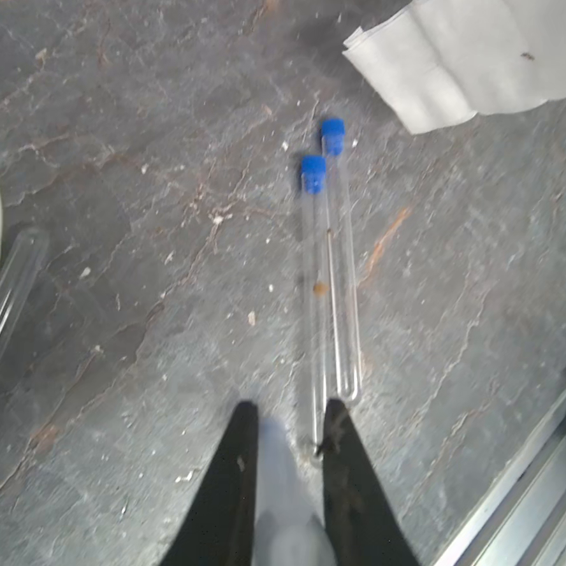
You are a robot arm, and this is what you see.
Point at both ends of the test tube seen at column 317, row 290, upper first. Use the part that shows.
column 313, row 155 and column 322, row 445
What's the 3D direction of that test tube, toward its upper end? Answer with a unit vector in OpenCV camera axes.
[-0.01, -1.00, 0.10]
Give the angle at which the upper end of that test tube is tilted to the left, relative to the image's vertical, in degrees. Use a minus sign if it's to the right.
2
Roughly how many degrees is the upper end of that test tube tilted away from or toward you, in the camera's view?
5° away from me
